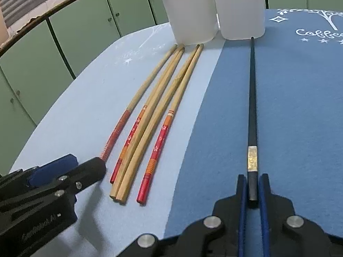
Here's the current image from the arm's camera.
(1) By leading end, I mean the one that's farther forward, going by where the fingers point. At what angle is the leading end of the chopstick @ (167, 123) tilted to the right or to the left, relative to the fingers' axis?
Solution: 0 degrees
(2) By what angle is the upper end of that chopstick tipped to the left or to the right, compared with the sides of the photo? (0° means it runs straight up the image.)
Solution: right by 21 degrees
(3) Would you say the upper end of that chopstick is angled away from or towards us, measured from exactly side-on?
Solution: away
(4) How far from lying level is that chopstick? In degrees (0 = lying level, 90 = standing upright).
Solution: 1 degree
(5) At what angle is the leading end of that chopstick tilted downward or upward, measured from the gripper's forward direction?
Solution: up by 31 degrees
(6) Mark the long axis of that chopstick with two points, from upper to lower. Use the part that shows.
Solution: (202, 44) and (140, 204)
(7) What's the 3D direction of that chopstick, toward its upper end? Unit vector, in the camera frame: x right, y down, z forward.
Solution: x=0.26, y=-0.72, z=0.65
